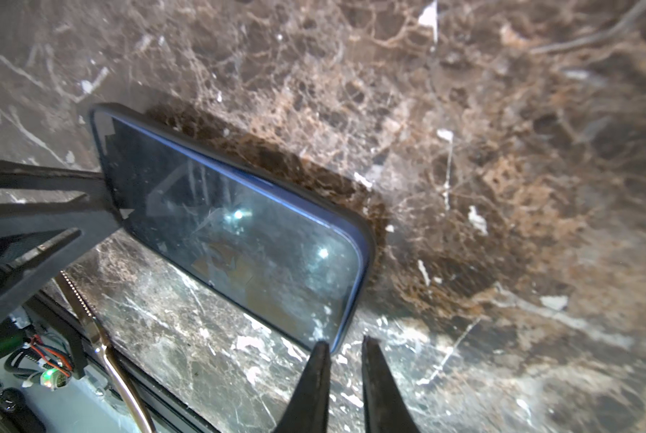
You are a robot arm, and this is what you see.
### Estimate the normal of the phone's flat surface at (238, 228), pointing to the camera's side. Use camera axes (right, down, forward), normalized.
x=-0.46, y=0.40, z=-0.79

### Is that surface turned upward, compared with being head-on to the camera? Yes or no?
No.

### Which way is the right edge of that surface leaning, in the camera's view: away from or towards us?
Towards.

